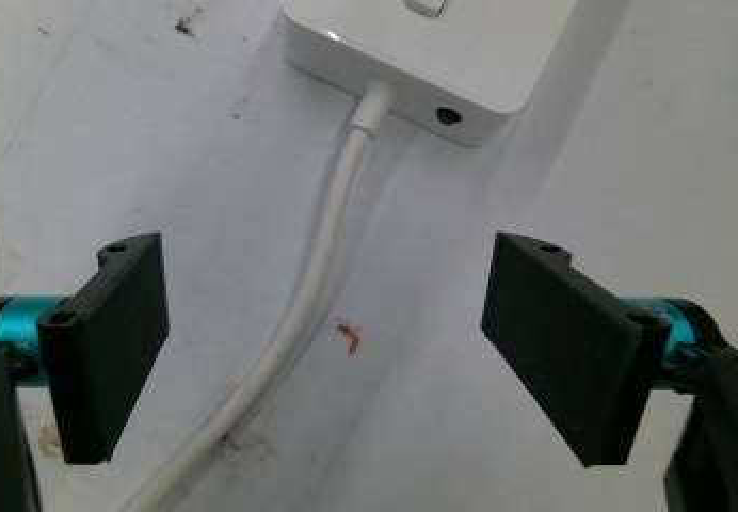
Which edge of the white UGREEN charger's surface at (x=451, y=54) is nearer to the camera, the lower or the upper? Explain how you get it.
Normal (right, down, forward): [0.13, -0.11, -0.98]
Result: lower
